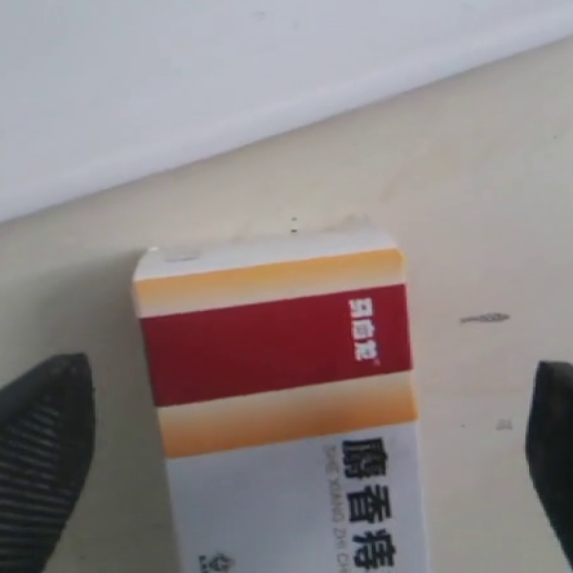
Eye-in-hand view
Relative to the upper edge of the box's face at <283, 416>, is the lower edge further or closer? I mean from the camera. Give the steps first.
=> Normal (right, down, forward): (0.08, 0.24, -0.97)
Result: Further.
